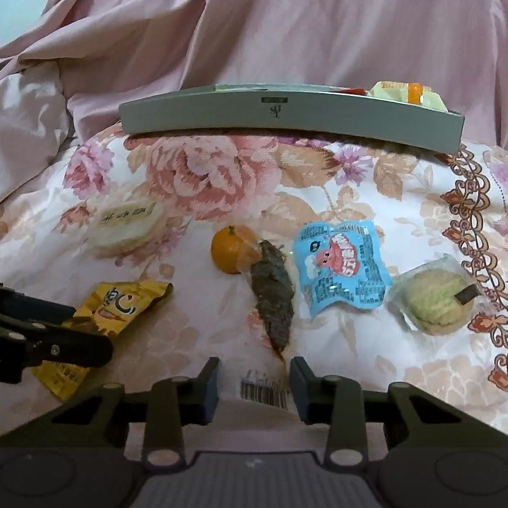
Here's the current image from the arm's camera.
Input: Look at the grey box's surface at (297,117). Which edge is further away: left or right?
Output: Left.
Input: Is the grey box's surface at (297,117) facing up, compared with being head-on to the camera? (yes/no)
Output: No.
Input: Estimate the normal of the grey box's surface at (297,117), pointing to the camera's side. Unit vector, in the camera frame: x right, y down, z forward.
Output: [-0.32, 0.67, -0.67]
